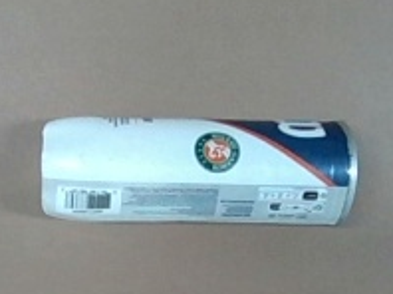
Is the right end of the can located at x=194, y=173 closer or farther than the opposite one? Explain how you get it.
Ends: right x=357, y=175; left x=42, y=171
Axis, left to right (right, down, forward): (0.99, 0.02, 0.14)
Result: Farther.

